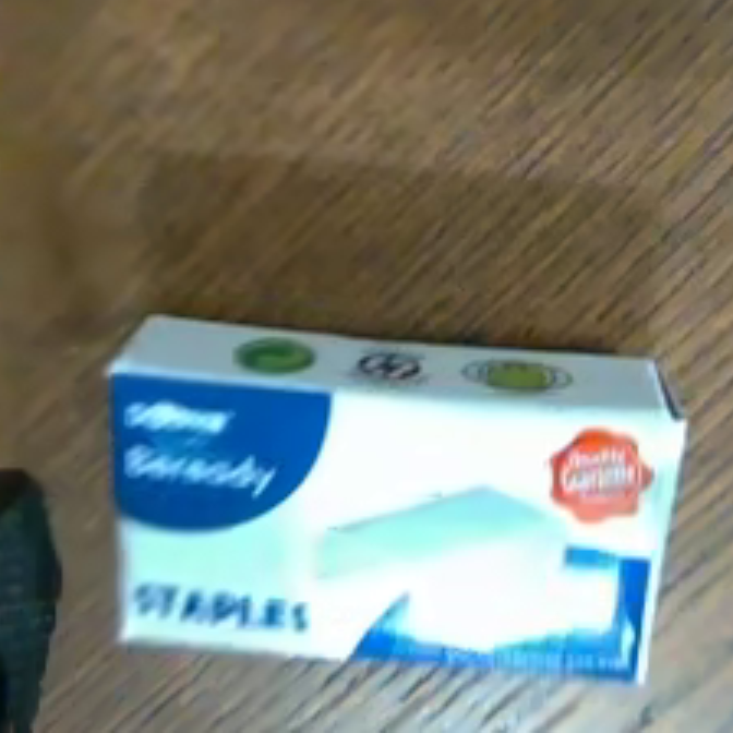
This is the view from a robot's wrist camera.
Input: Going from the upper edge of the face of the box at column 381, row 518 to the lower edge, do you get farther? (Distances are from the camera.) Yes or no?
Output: Yes
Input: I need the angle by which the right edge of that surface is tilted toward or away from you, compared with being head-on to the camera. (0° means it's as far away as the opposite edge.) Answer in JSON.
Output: {"direction": "toward", "degrees": 7}
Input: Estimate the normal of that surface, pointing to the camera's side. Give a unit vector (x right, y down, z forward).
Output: x=-0.12, y=0.44, z=-0.89
